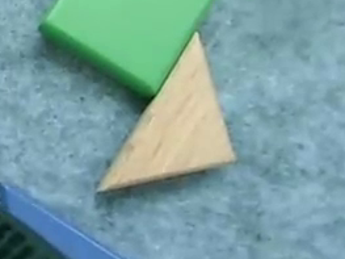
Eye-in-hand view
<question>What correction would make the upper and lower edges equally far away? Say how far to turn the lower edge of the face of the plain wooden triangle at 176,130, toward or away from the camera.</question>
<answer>Turn it away from the camera by 7°.</answer>
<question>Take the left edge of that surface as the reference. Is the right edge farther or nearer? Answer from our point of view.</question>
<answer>Farther.</answer>
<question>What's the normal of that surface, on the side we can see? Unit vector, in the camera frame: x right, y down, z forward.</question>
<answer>[0.26, -0.12, -0.96]</answer>
